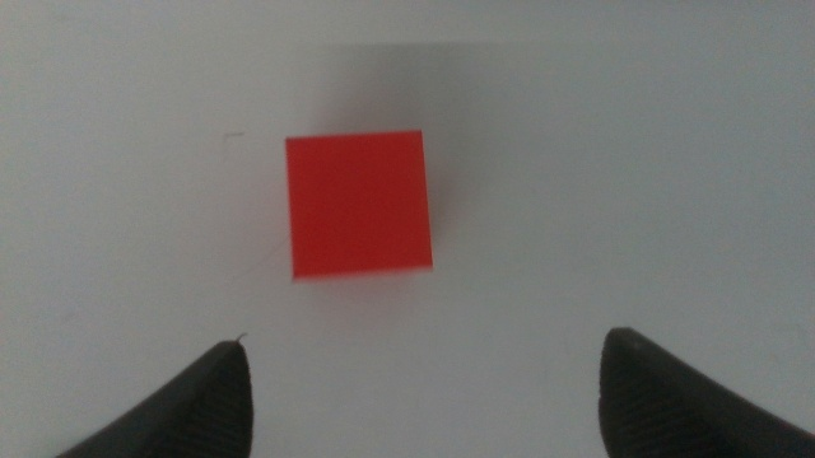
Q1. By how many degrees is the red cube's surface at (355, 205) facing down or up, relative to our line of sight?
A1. 5° up

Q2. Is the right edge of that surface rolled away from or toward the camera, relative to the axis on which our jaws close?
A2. away from the camera

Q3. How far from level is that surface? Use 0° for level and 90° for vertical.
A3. 4°

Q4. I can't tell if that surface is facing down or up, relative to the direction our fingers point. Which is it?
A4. up

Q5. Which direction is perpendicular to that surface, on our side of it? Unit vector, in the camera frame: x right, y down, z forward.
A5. x=0.15, y=-0.05, z=-0.99

